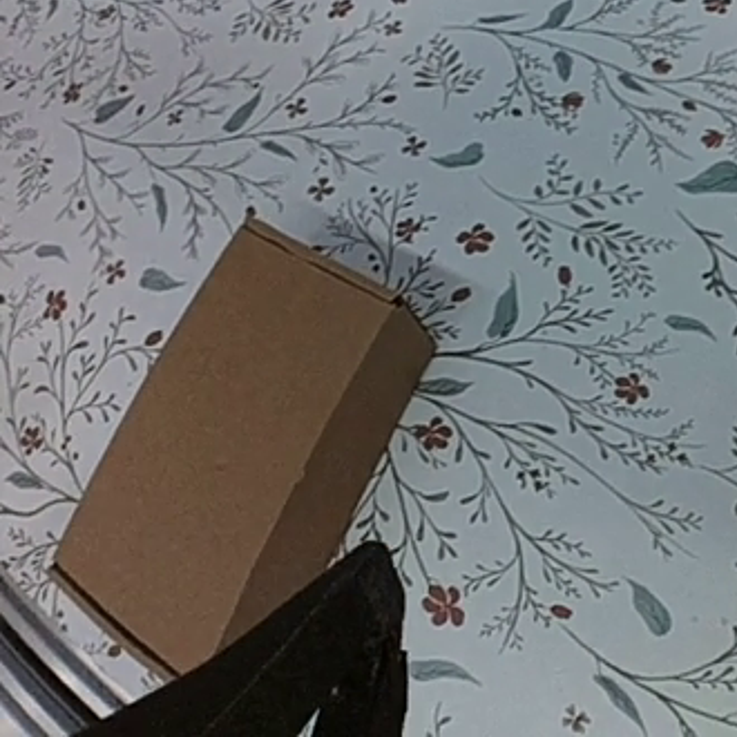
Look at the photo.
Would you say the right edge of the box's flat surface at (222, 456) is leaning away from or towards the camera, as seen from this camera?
Towards.
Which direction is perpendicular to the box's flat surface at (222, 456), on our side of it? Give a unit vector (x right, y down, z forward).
x=-0.34, y=-0.33, z=-0.88
